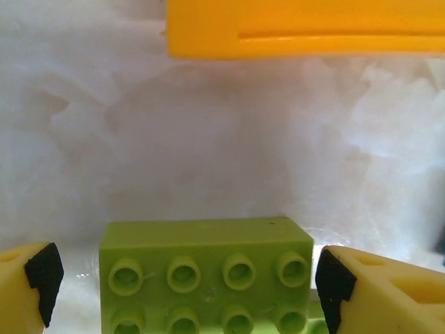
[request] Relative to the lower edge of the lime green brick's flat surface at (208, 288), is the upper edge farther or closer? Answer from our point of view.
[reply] closer
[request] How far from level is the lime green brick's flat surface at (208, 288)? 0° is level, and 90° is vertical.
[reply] 2 degrees
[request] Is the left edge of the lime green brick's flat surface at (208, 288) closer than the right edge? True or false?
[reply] true
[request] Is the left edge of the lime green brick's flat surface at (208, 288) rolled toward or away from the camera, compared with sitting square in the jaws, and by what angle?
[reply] 5 degrees toward
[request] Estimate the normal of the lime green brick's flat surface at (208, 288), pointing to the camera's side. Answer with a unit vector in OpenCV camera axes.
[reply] (0.20, 0.17, -0.96)
